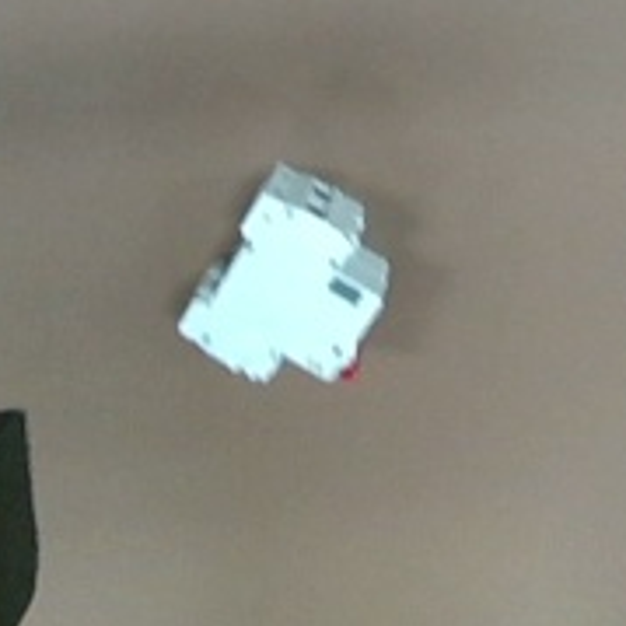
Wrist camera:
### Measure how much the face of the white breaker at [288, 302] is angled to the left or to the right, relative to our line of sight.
10 degrees left

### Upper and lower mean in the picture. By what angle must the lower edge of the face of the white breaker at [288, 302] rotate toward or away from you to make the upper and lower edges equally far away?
Turn it 24 degrees toward me

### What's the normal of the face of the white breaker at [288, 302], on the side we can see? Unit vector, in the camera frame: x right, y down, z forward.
[-0.14, 0.41, -0.90]

